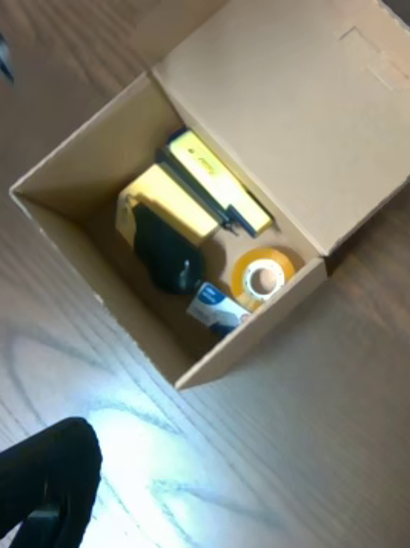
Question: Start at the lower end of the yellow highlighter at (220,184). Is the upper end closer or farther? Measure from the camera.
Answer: farther

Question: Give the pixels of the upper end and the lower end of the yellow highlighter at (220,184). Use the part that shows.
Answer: (174,135) and (264,229)

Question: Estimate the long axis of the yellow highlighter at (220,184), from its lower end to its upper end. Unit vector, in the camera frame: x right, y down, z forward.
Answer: x=-0.65, y=-0.72, z=0.24

